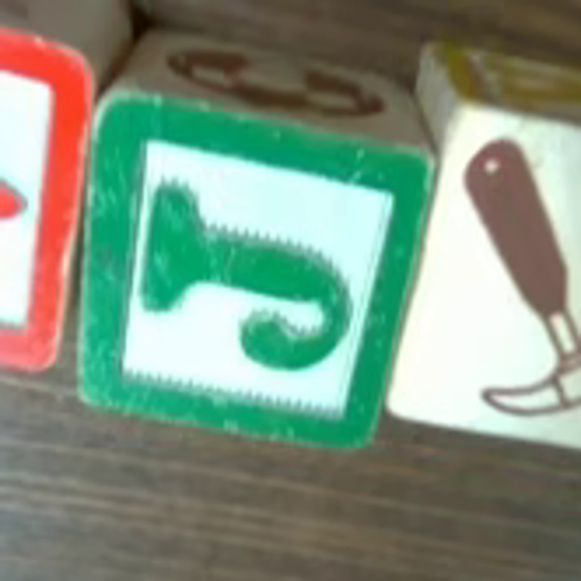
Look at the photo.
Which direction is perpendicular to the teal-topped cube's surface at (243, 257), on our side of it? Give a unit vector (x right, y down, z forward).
(-0.03, 0.35, -0.93)

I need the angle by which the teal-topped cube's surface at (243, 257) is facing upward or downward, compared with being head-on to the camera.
down by 19°

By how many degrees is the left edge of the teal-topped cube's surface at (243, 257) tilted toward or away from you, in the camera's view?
away by 4°

